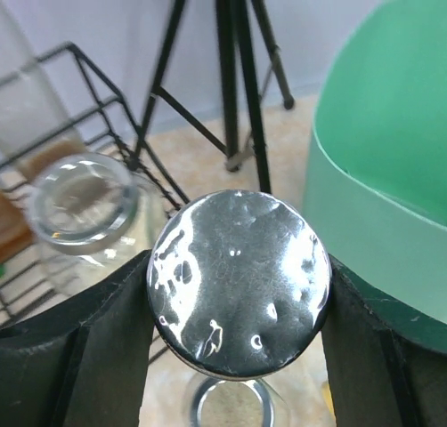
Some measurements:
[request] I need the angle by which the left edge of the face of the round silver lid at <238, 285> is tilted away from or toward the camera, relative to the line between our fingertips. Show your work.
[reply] Normal (right, down, forward): (0.01, -0.35, -0.94)
Line between the fingertips: (1.00, 0.00, -0.03)
Result: toward by 2 degrees
